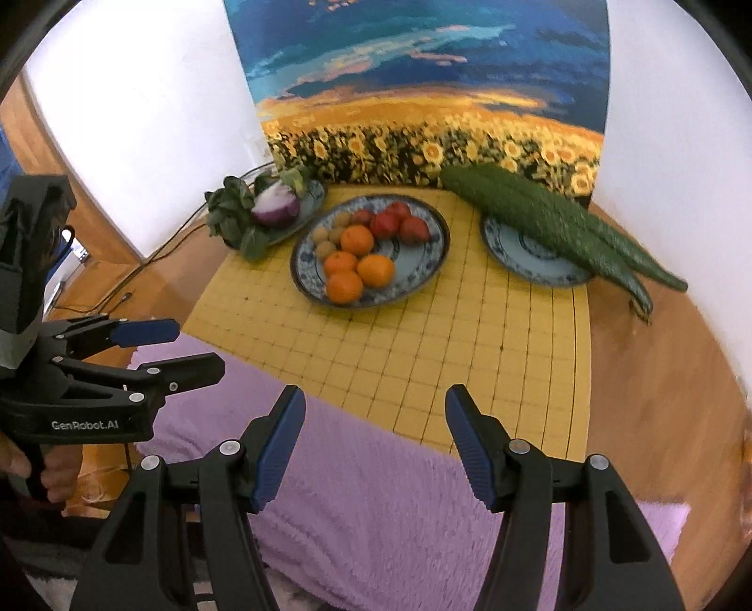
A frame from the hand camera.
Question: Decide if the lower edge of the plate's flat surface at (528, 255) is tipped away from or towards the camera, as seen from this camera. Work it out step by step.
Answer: Normal (right, down, forward): x=-0.21, y=-0.55, z=-0.81
Result: towards

